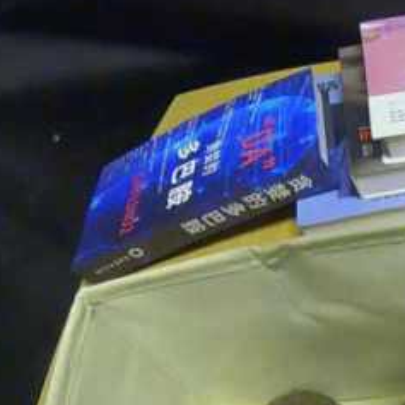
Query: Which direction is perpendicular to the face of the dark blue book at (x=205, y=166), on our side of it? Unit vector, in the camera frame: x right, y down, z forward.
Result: [-0.61, -0.58, -0.53]
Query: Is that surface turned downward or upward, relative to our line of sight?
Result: Up
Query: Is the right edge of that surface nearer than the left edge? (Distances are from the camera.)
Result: Yes
